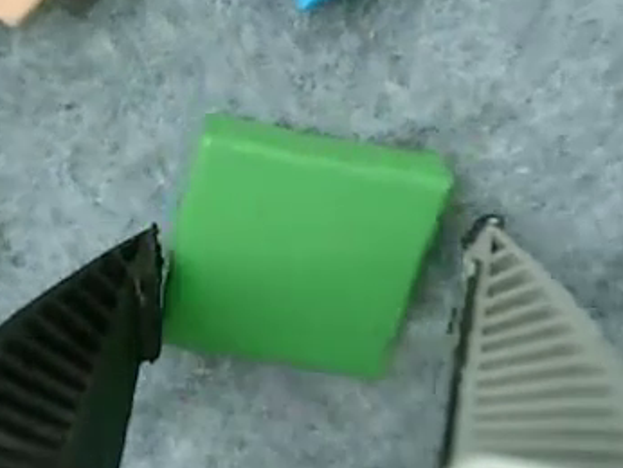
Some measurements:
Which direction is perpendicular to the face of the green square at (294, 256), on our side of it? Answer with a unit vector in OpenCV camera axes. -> x=0.02, y=0.54, z=-0.84
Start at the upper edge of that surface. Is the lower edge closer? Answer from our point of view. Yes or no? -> No
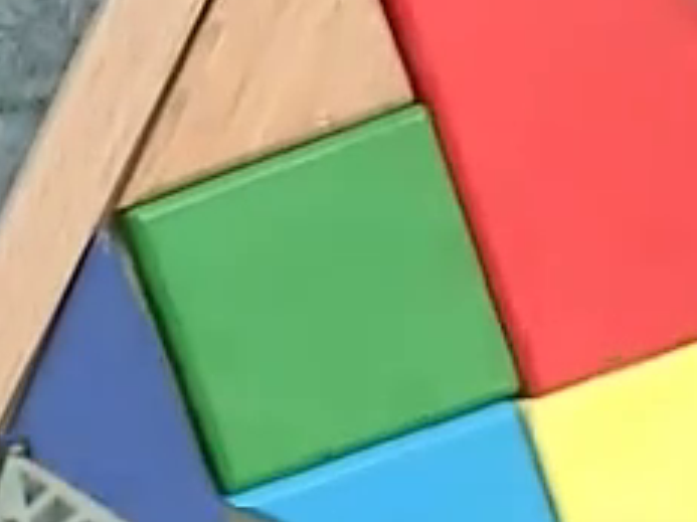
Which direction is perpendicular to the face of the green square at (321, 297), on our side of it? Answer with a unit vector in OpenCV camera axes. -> x=0.32, y=0.04, z=-0.95
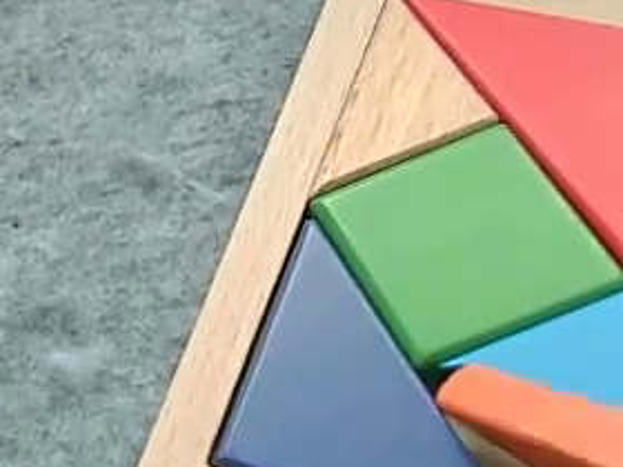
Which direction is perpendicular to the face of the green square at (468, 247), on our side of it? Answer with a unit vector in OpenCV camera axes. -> x=0.09, y=-0.51, z=-0.86
